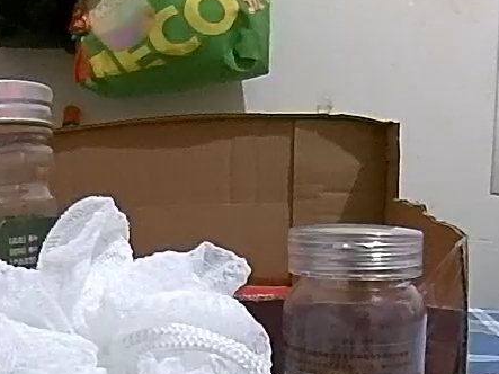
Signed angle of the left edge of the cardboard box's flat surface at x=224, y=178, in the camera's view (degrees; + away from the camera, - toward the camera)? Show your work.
Normal (right, down, forward): x=-0.07, y=-0.01, z=-1.00
Result: 6
